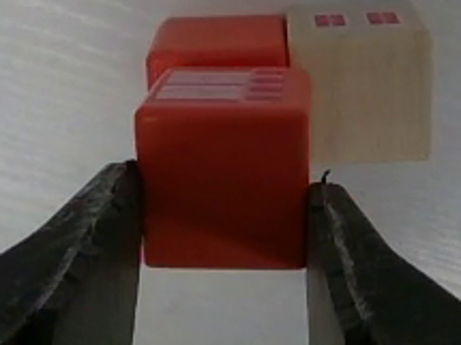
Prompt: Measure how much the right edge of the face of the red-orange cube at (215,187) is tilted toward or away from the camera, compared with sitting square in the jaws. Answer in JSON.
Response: {"direction": "none", "degrees": 0}

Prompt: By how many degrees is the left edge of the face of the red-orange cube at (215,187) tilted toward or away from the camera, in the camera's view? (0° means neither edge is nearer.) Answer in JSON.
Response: {"direction": "away", "degrees": 4}

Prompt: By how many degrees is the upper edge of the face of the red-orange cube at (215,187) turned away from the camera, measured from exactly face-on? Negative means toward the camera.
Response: -19

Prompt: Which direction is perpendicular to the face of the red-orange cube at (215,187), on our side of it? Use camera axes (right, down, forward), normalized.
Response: x=-0.05, y=0.31, z=-0.95

